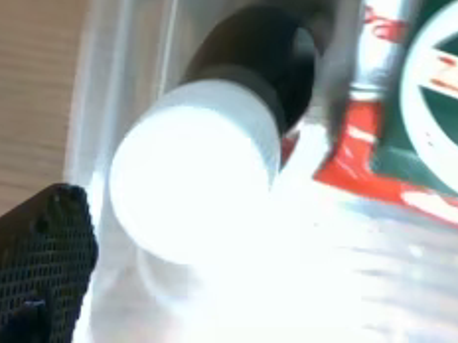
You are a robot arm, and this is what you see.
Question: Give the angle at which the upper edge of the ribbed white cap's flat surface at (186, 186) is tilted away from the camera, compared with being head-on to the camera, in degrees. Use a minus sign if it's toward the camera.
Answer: -19

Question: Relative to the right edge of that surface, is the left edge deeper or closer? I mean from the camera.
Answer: Deeper.

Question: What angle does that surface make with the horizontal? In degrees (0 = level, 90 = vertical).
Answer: 4 degrees.

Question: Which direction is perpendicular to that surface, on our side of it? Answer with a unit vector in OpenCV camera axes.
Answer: x=-0.18, y=0.30, z=-0.94

